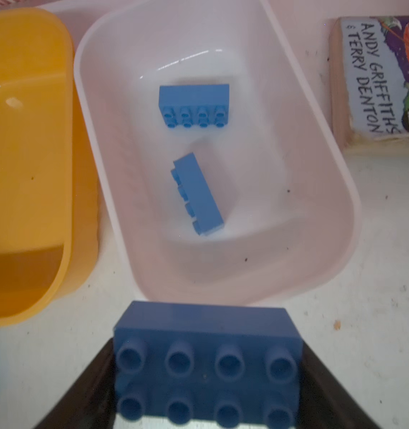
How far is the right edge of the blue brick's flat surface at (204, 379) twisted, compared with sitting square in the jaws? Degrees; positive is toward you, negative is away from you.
3

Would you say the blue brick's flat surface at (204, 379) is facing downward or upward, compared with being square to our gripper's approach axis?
Up

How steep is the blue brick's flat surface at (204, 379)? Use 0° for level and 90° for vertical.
18°

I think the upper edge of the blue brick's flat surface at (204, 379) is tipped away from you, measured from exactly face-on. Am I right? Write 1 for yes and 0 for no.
0

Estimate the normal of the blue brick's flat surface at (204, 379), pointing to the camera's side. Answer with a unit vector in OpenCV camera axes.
x=-0.01, y=0.16, z=-0.99

